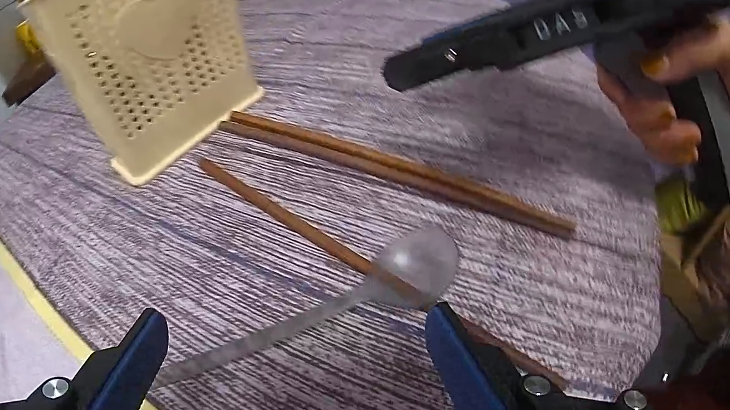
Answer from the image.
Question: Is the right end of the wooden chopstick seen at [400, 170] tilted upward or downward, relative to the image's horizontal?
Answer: downward

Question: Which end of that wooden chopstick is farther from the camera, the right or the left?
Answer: the left end

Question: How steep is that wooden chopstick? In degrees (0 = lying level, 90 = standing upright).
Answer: 1 degree

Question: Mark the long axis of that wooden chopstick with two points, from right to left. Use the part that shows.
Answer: [574, 233] and [222, 117]

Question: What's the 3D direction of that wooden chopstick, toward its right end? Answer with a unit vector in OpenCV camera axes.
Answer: x=0.87, y=0.33, z=-0.36

